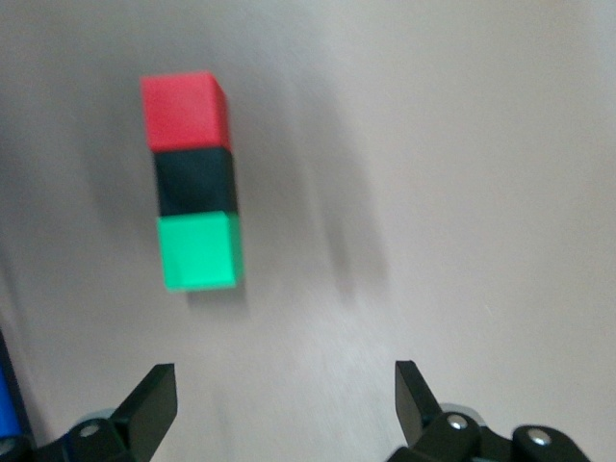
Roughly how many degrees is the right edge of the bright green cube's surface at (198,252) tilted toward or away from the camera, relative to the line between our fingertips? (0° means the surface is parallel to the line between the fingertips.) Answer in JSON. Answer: {"direction": "away", "degrees": 2}
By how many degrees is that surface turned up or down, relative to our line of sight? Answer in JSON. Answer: {"direction": "up", "degrees": 1}
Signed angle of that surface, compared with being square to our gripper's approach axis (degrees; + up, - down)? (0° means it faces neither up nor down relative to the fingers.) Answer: 10
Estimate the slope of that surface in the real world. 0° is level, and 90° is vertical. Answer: 6°.
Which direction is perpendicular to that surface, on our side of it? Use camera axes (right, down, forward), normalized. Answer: x=0.03, y=-0.07, z=-1.00
